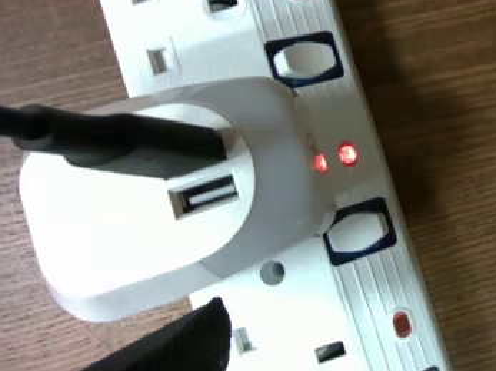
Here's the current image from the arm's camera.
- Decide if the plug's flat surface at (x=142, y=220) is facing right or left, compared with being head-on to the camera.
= left
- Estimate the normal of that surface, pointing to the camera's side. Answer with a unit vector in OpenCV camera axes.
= (-0.38, 0.01, -0.92)
